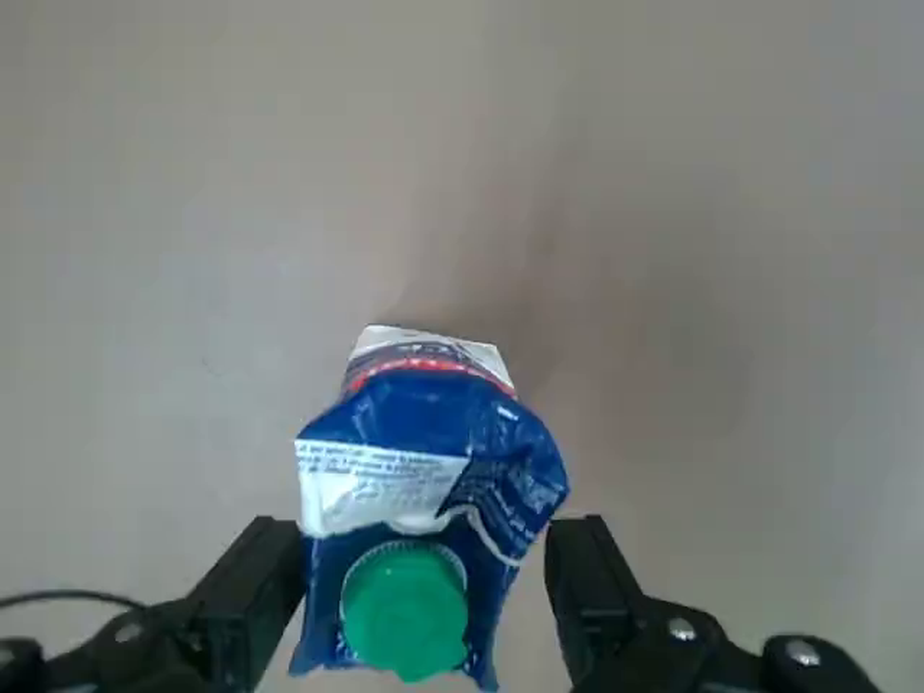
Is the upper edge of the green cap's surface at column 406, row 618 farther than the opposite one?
no
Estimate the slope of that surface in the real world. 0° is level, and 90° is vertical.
2°
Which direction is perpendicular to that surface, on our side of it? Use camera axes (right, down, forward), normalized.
[0.09, 0.14, -0.99]
